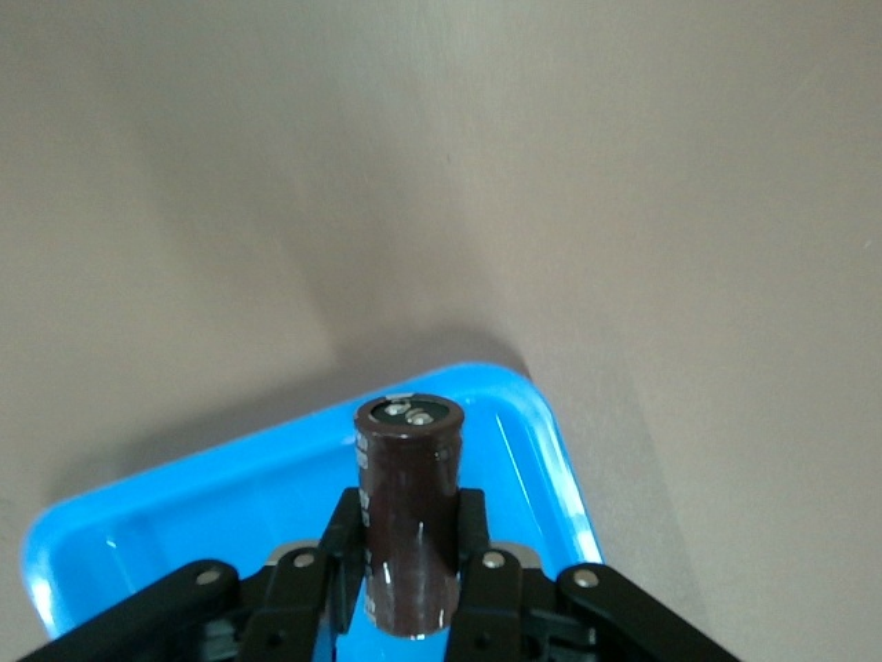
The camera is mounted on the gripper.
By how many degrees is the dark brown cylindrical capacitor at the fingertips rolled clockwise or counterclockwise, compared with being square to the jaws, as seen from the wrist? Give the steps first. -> Ends: lower 411,638; upper 410,395
Axis, upper to lower (right, down, forward): [-0.01, 0.98, 0.20]
Fingers: [0.01, -0.08, 1.00]
Result: 2° clockwise
